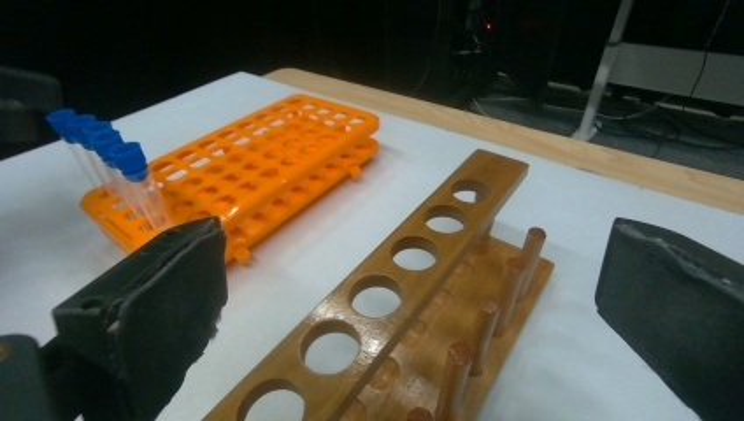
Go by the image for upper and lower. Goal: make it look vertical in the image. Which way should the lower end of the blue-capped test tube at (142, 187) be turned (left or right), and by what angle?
turn it 25 degrees left
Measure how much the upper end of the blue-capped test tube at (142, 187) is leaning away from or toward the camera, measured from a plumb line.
9 degrees toward the camera
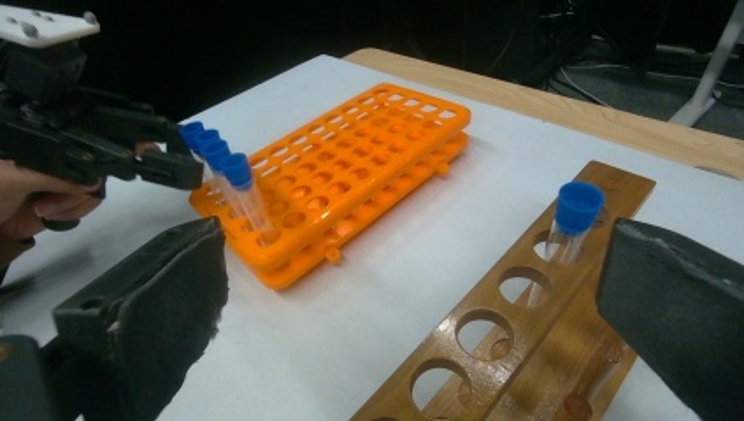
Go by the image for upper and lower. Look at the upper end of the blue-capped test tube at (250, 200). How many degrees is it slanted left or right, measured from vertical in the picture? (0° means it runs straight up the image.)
24 degrees left
